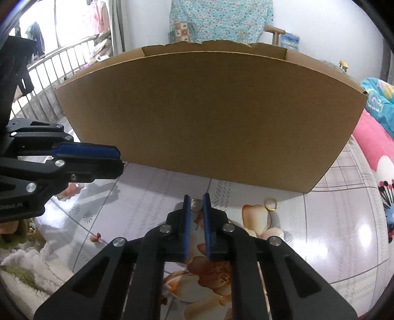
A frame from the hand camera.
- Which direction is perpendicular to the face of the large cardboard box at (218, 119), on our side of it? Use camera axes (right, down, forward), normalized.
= [-0.26, 0.76, -0.60]
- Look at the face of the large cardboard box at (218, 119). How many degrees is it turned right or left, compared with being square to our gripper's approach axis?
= 19° left
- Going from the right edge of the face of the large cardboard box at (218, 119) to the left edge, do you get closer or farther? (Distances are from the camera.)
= farther
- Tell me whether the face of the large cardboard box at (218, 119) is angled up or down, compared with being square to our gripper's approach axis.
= down
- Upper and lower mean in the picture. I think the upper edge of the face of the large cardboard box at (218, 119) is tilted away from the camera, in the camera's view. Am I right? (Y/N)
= N
